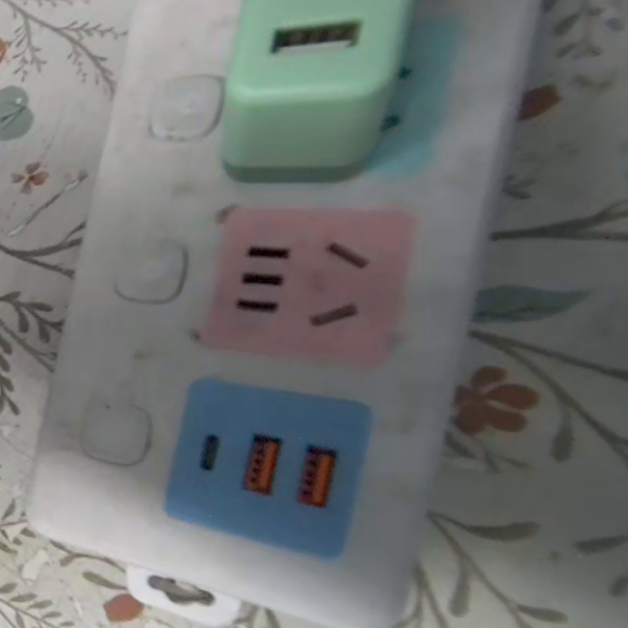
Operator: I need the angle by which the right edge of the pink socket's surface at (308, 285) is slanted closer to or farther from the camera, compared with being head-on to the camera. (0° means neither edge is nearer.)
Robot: 3 degrees farther
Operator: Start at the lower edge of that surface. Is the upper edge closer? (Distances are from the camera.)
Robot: No
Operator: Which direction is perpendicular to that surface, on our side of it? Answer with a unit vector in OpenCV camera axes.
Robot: [0.06, -0.21, -0.98]
